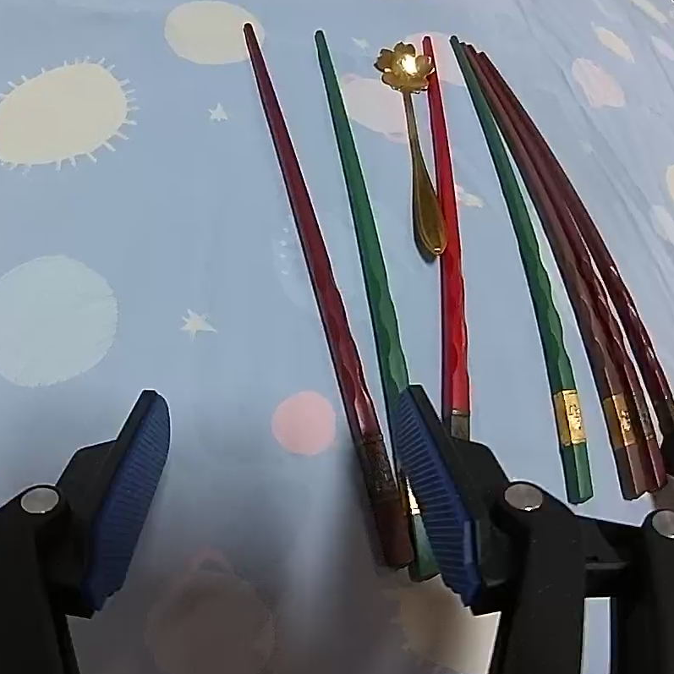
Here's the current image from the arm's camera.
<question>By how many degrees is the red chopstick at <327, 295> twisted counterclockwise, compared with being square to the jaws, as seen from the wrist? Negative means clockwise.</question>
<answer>17</answer>
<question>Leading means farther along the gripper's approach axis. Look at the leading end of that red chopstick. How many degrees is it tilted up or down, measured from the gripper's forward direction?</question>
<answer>Up by 45 degrees.</answer>
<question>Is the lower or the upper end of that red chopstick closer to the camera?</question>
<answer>The lower end.</answer>
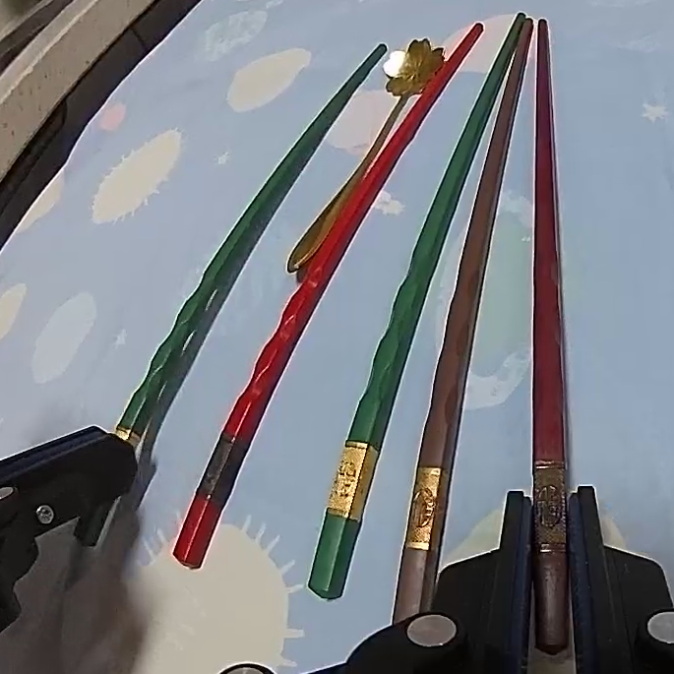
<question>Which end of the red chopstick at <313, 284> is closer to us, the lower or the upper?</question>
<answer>The lower end.</answer>
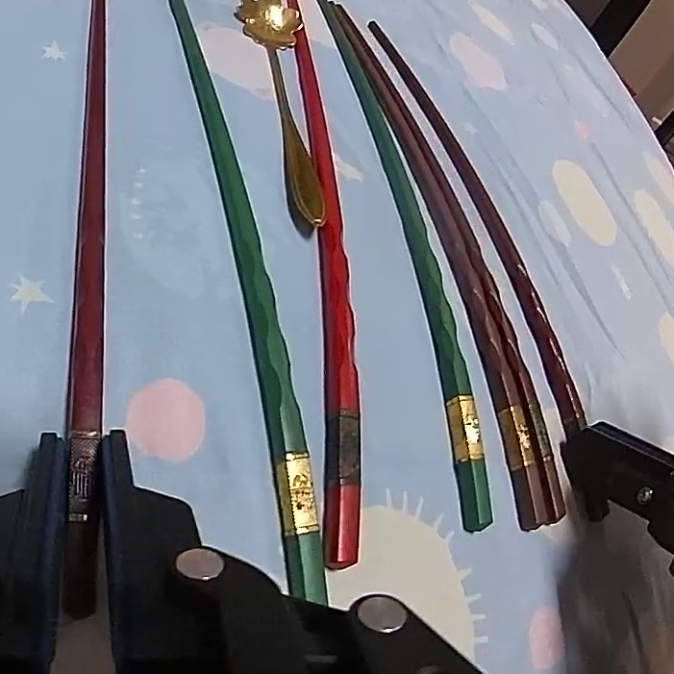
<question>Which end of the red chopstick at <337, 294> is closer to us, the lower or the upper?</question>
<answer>The lower end.</answer>
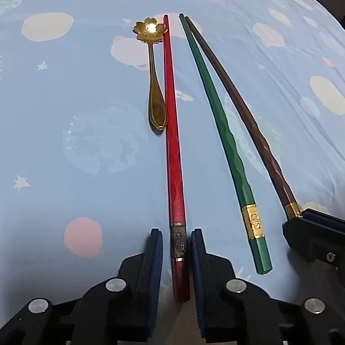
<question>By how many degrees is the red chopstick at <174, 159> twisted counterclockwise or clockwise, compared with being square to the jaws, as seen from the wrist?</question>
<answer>Counterclockwise by 4 degrees.</answer>
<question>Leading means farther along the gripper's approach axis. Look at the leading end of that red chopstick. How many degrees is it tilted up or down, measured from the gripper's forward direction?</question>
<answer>Up by 47 degrees.</answer>
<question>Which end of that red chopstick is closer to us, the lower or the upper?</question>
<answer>The lower end.</answer>
